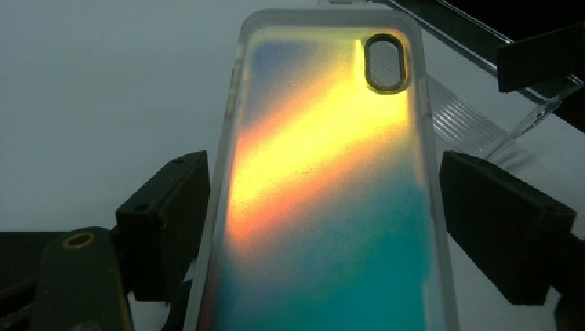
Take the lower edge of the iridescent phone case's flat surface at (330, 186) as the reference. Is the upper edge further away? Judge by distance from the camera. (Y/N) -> Y
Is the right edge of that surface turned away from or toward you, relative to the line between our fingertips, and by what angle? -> Toward me by 4°
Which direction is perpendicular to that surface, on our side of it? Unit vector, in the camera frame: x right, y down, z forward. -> [-0.08, -0.32, -0.94]
